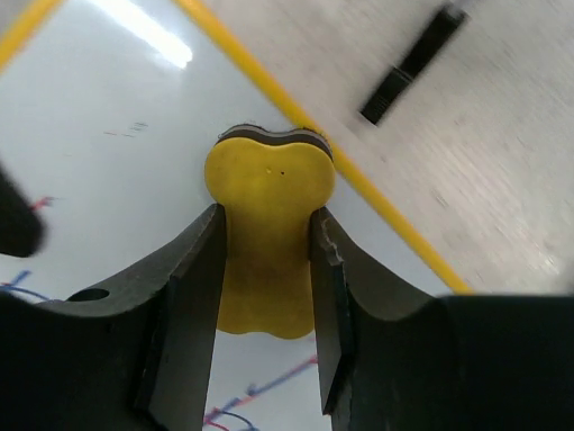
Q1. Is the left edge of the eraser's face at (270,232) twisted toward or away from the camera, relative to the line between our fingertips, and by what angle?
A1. Away from the camera by 1°

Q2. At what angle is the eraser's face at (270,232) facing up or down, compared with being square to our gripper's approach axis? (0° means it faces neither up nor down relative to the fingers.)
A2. Up by 32°

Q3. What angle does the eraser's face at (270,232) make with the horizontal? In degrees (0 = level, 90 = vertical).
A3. 22°

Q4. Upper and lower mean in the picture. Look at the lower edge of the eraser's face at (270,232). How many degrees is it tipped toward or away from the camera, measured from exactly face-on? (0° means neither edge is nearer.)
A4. Away from the camera by 27°

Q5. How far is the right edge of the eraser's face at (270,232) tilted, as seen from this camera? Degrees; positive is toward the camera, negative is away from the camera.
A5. 4

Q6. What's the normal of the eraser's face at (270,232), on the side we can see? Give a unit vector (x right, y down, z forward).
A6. [-0.03, 0.42, -0.91]

